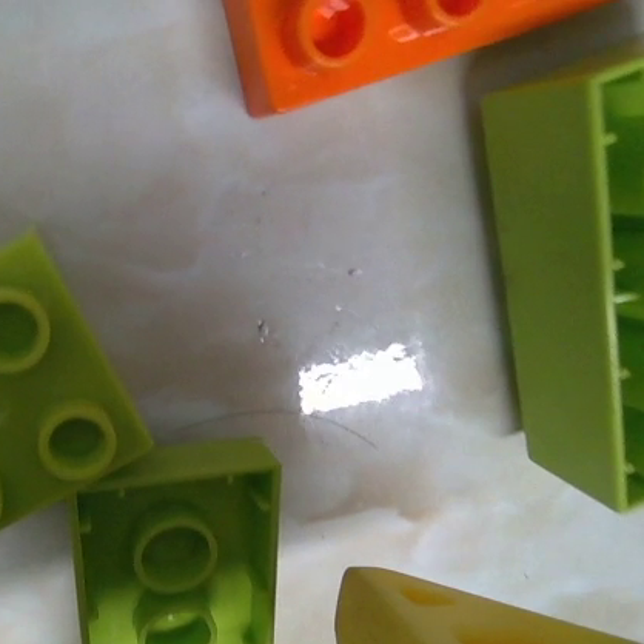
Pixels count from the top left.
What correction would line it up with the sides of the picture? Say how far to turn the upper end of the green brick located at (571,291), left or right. turn it 5° right
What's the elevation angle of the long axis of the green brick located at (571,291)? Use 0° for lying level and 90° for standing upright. 1°
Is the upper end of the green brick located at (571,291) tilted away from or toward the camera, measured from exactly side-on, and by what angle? 23° toward the camera
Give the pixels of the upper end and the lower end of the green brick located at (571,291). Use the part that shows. (552,67) and (589,507)
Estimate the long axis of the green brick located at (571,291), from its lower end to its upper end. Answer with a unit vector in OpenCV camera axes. x=-0.22, y=-0.92, z=-0.33
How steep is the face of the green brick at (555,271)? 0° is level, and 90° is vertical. 88°
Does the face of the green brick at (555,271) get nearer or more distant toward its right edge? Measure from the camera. nearer
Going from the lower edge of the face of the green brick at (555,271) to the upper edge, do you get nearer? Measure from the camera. yes
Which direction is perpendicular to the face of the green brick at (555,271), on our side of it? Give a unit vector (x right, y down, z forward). x=-0.86, y=0.36, z=-0.36
